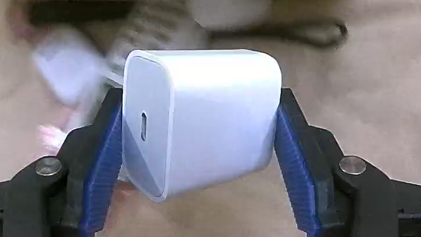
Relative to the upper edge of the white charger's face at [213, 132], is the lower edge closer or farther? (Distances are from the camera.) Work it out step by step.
Normal (right, down, forward): [0.55, 0.26, -0.79]
Result: farther
